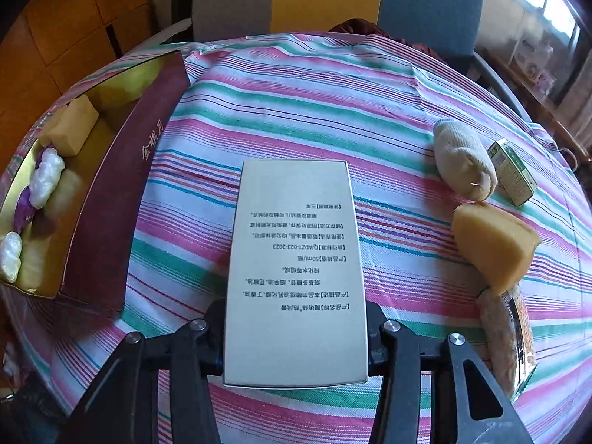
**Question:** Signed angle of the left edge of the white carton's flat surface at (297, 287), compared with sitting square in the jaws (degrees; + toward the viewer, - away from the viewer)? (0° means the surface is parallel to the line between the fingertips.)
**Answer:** 1

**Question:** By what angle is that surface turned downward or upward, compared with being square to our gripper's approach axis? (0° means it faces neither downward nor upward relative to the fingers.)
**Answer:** upward by 43 deg

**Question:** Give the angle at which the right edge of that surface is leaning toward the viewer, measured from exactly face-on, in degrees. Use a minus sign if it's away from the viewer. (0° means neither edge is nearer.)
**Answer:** -2

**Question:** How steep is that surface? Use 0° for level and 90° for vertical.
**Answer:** 1 deg

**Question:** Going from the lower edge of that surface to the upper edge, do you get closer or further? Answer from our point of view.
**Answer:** further

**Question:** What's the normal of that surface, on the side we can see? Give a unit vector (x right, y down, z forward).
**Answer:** (0.03, -0.48, -0.88)

